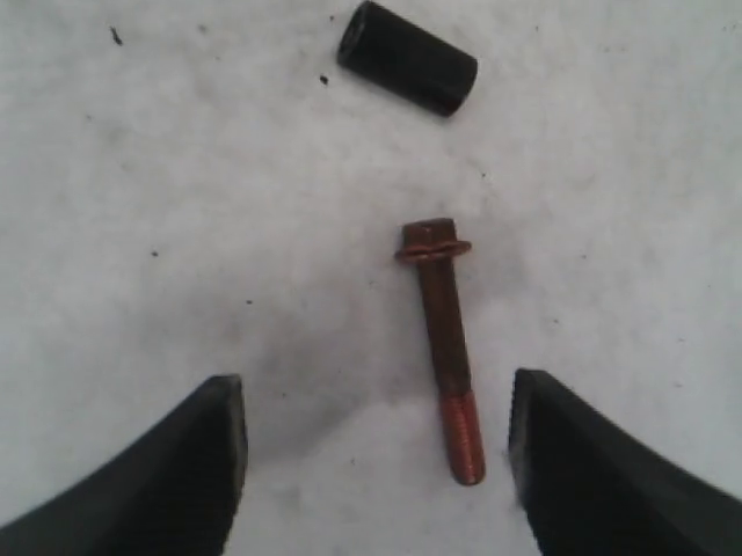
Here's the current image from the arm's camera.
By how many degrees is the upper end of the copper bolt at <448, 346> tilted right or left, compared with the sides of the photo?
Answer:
9 deg left
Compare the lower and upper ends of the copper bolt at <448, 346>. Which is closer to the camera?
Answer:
upper
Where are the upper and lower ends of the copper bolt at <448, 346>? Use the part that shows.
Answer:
<427, 220> and <470, 484>
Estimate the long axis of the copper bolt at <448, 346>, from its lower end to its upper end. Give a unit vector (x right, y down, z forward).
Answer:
x=-0.17, y=-0.97, z=-0.15
